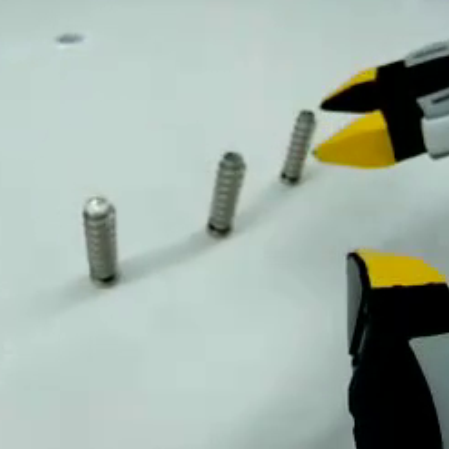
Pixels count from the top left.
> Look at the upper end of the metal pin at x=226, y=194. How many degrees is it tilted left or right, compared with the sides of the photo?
Right by 12°.
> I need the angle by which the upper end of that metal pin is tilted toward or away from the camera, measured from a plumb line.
0°.
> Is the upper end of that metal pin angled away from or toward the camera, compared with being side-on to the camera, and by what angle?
Toward the camera by 43°.
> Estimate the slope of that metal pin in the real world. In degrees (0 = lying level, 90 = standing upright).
89°.
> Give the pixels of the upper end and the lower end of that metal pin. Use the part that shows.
x=235, y=153 and x=217, y=235
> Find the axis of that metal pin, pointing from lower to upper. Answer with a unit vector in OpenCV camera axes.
x=0.15, y=-0.67, z=-0.73
